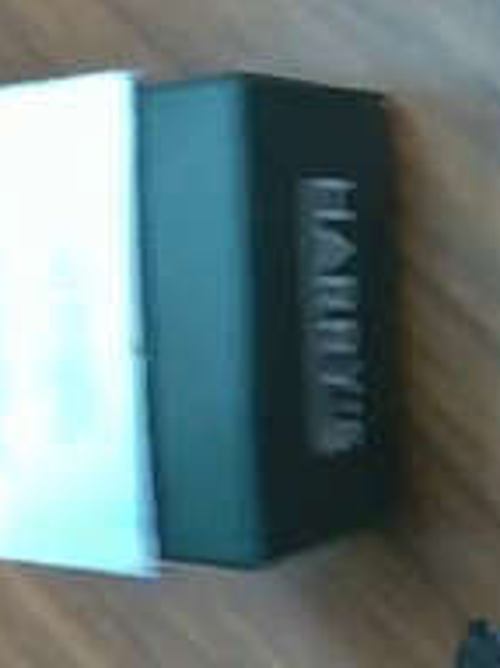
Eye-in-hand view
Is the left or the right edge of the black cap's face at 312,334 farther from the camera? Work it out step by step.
Normal (right, down, forward): x=0.83, y=0.00, z=-0.55
Result: Right
